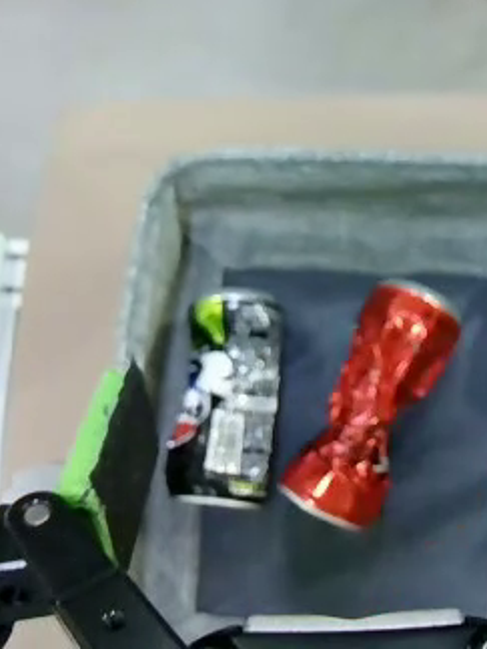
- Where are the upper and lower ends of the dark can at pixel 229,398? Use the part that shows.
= 247,290 and 213,506
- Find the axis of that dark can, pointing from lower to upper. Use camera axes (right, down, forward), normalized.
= x=0.16, y=-0.96, z=0.22
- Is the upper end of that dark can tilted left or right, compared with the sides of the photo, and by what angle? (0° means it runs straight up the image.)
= 9 degrees right
